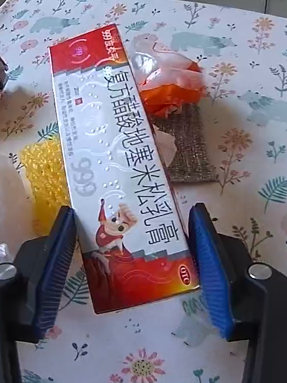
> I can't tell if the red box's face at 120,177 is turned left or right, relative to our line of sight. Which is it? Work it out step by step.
Normal (right, down, forward): x=-0.14, y=-0.29, z=-0.95
Result: left
